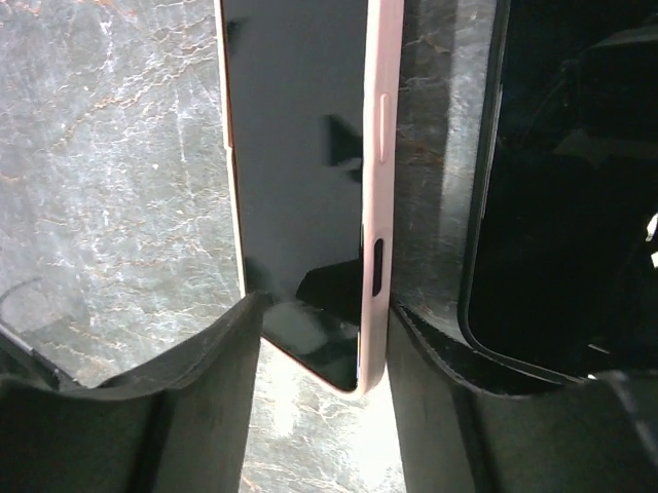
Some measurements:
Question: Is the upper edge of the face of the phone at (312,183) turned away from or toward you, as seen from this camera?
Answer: Toward

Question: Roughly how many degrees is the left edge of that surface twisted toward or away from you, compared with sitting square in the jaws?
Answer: Away by 46 degrees

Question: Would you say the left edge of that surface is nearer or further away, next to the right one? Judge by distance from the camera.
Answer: Further away

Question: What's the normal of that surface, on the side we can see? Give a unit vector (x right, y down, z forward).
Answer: x=-0.72, y=0.22, z=-0.66

